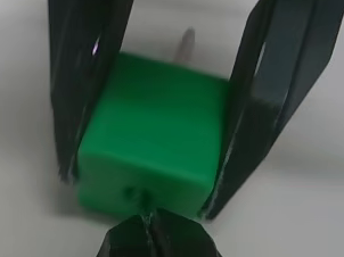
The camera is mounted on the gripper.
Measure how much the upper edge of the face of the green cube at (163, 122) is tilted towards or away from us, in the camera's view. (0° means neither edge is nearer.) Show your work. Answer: Normal (right, down, forward): (0.16, -0.62, -0.77)
Result: Away by 39°.
